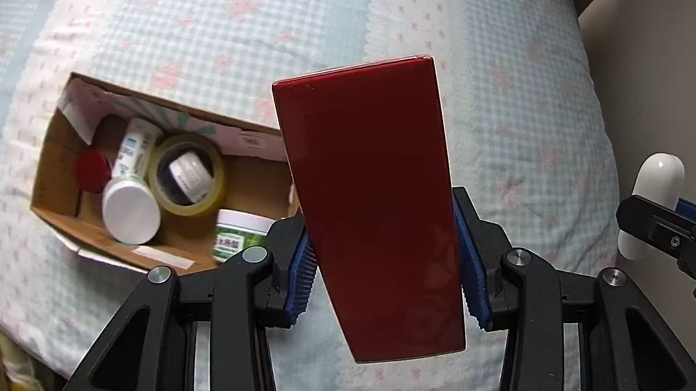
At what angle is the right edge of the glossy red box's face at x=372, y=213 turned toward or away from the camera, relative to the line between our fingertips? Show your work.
Normal (right, down, forward): [-0.04, 0.32, -0.95]
Line between the fingertips: [0.99, 0.02, -0.10]
Result: 4 deg away

